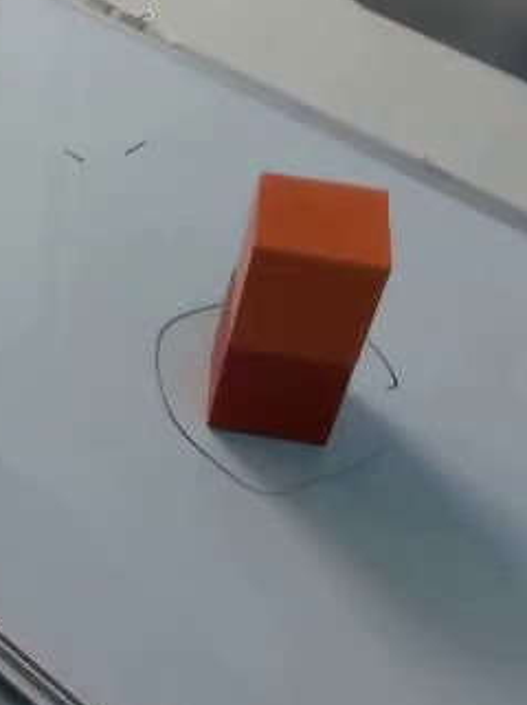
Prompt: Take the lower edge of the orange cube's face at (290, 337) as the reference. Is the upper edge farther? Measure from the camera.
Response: No

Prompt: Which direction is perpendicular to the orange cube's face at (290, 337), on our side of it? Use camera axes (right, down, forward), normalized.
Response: (-0.06, 0.68, -0.73)

